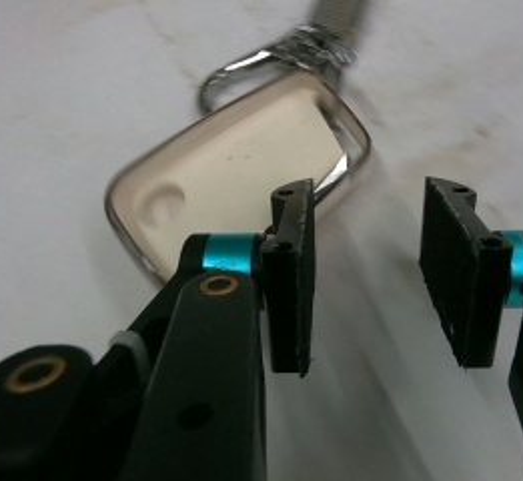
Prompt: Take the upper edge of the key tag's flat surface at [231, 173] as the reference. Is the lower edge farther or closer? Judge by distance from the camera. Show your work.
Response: Normal (right, down, forward): (-0.18, -0.36, -0.91)
Result: Closer.

